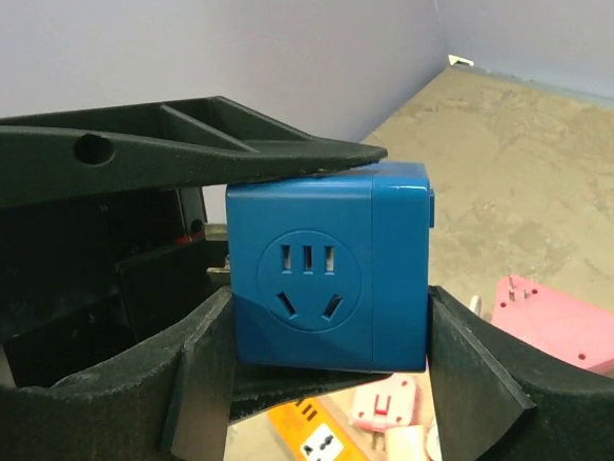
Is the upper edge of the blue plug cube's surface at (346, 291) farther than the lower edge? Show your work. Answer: Normal (right, down, forward): (-0.19, 0.10, -0.98)
Result: nope
